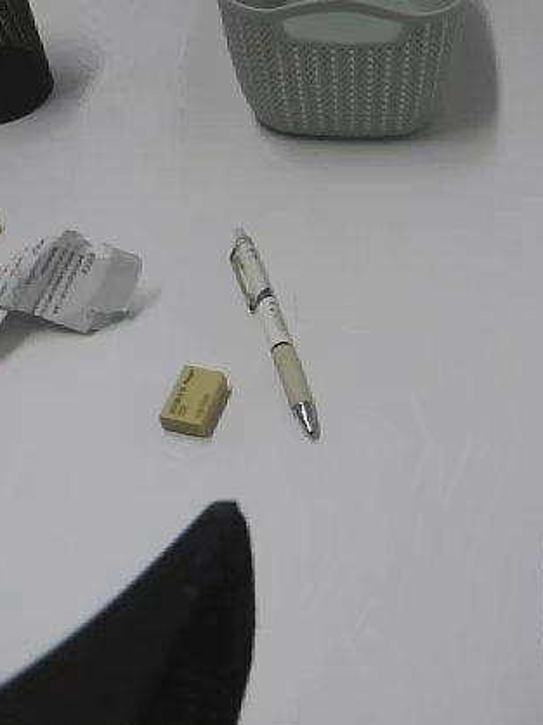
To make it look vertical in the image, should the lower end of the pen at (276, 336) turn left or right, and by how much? turn it left by 21 deg
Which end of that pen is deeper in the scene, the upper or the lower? upper
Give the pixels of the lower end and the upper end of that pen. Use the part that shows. (316, 439) and (235, 230)
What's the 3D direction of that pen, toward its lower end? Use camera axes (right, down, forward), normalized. [0.27, 0.72, -0.64]
